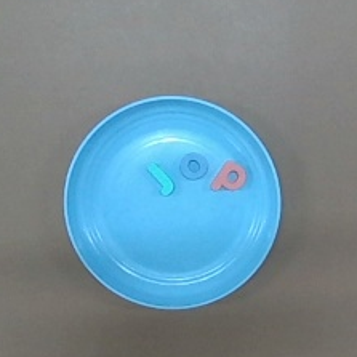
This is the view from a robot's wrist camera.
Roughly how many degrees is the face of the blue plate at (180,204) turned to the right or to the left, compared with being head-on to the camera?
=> To the left by 1 degree.
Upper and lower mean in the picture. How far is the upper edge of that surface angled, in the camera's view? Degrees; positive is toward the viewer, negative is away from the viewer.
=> 7
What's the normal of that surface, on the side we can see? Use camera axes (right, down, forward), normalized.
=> x=-0.02, y=0.08, z=-1.00
